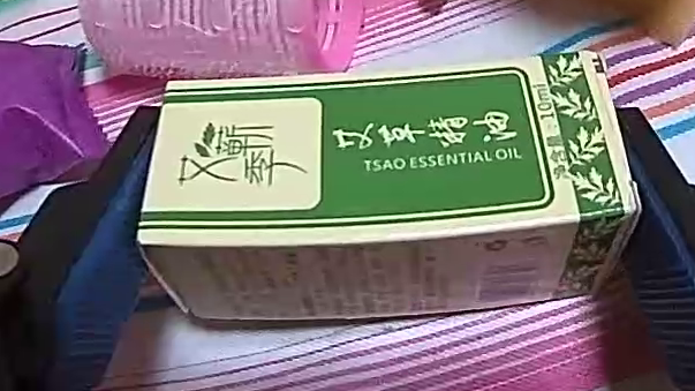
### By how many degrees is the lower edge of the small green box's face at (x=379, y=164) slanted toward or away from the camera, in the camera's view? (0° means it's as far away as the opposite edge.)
31° toward

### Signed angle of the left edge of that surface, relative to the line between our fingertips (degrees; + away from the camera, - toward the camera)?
4

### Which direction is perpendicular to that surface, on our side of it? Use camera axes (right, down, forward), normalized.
[-0.11, -0.48, -0.87]

